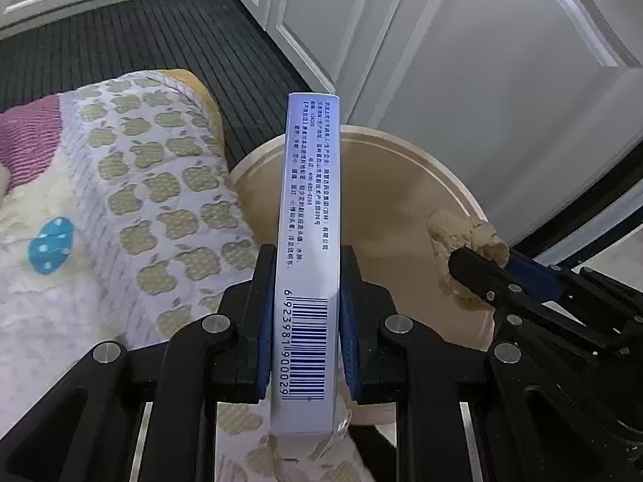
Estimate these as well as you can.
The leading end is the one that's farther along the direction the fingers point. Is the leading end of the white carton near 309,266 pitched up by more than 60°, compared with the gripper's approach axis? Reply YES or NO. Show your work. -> Ends: upper 315,93; lower 301,437
Axis, lower to upper (right, down, forward): [0.03, -0.97, 0.22]
Fingers: [-0.05, -0.44, 0.89]
Result: NO
